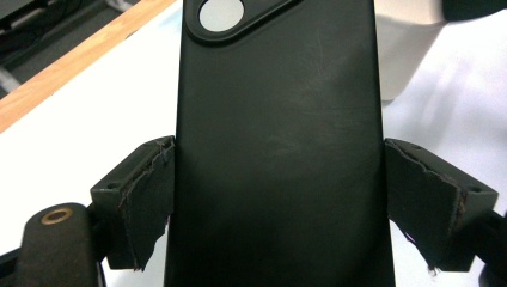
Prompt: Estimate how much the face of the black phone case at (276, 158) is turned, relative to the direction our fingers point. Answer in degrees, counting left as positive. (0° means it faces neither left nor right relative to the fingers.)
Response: 6

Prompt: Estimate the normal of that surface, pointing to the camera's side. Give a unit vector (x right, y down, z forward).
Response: x=-0.09, y=-0.16, z=-0.98

